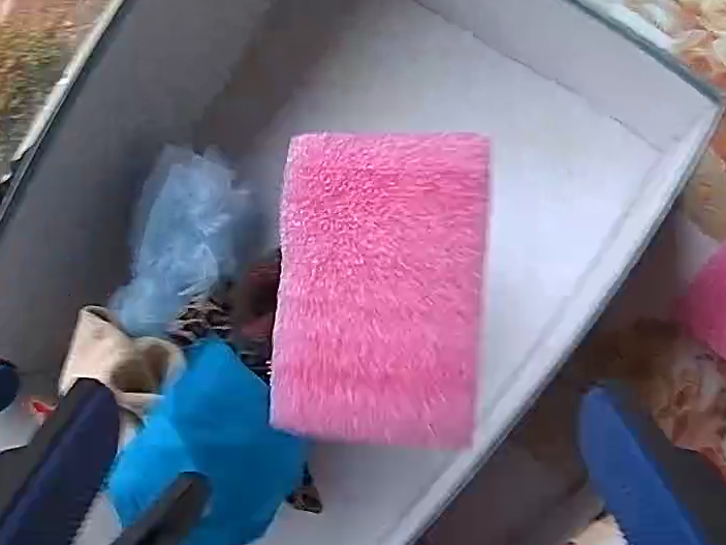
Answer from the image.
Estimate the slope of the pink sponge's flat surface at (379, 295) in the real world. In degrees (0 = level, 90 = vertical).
7°
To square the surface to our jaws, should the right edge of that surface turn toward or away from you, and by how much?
turn it 12° away from me
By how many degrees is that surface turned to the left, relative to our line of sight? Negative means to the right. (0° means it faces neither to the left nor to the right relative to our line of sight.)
9
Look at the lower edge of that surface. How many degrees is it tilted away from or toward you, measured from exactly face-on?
0°
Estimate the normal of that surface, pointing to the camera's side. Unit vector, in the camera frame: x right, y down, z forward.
[-0.18, -0.04, -0.98]
